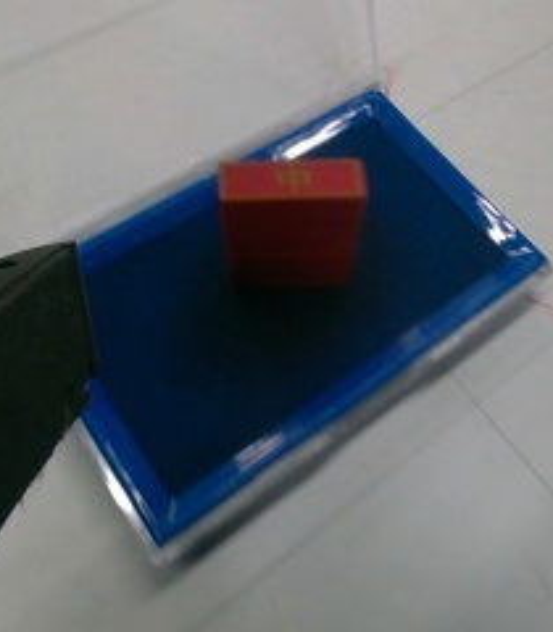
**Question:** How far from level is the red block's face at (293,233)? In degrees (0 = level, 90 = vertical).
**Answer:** 86 degrees

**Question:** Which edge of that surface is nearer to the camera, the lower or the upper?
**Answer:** the upper edge

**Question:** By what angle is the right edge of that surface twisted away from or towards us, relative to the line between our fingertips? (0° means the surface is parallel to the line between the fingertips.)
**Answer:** away from us by 4 degrees

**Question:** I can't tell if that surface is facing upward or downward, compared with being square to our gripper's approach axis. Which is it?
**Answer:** downward

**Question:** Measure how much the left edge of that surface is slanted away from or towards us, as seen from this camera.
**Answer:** towards us by 2 degrees

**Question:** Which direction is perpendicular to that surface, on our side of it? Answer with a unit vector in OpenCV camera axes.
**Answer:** x=0.01, y=0.88, z=-0.48

